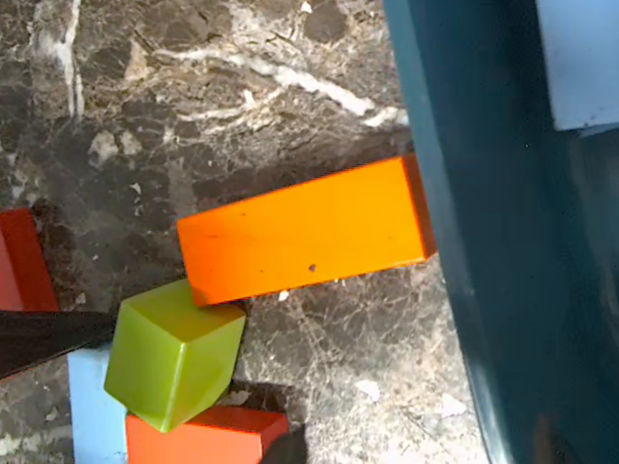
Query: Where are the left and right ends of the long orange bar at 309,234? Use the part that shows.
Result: 183,268 and 425,204
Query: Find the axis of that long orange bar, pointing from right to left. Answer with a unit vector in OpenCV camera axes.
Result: (-0.80, 0.18, 0.58)
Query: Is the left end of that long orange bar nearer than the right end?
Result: No
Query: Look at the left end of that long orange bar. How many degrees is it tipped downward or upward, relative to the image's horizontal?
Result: 15° down
